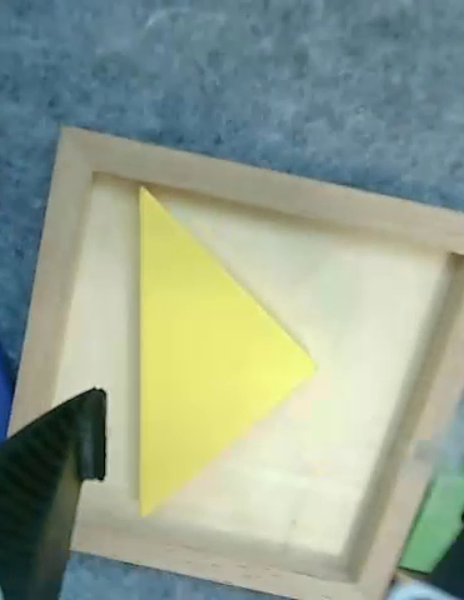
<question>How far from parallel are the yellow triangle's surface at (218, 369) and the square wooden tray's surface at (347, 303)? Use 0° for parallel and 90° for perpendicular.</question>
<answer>3°</answer>
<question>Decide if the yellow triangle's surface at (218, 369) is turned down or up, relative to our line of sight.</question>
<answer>down</answer>
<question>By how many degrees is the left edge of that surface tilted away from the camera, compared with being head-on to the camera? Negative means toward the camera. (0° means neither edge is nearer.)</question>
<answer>-1</answer>
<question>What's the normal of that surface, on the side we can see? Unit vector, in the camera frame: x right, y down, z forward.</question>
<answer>x=0.04, y=0.20, z=-0.98</answer>
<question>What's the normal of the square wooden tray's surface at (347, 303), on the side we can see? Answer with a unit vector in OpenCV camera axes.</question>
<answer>x=0.01, y=0.24, z=-0.97</answer>
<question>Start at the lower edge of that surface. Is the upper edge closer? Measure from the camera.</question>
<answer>yes</answer>
